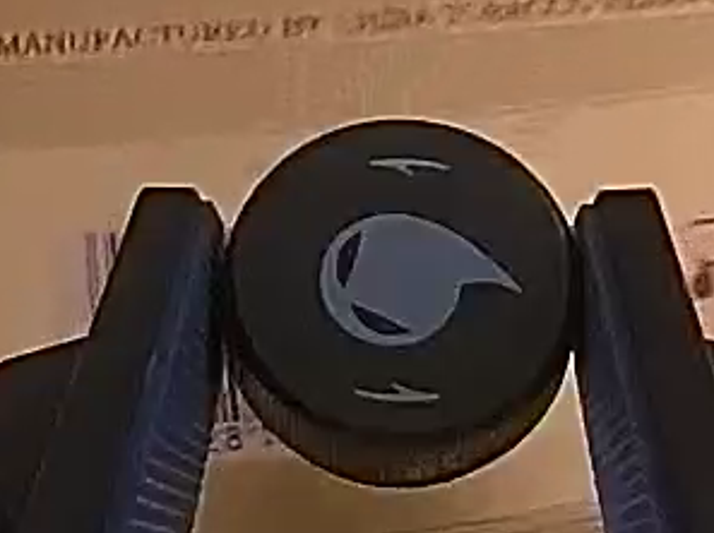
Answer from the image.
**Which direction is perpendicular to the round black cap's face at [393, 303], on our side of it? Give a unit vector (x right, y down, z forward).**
(0.05, -0.28, -0.96)

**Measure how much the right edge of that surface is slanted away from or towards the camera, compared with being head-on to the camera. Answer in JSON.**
{"direction": "away", "degrees": 4}

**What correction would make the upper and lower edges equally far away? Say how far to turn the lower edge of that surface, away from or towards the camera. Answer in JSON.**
{"turn": "away", "degrees": 15}

